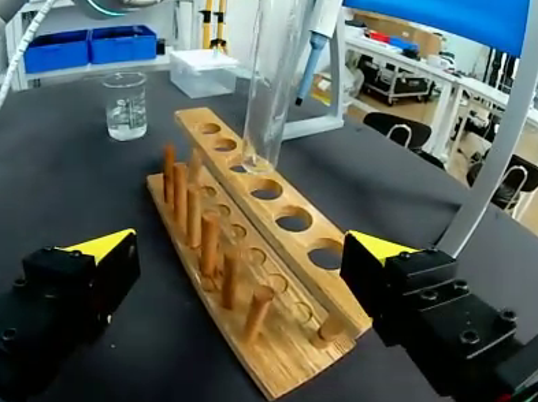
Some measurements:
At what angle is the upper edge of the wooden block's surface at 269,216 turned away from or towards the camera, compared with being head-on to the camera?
away by 46°
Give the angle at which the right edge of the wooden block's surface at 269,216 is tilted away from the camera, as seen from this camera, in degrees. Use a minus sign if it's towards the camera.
9
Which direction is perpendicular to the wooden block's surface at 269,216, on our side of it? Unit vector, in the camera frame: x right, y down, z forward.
[0.11, -0.75, -0.65]
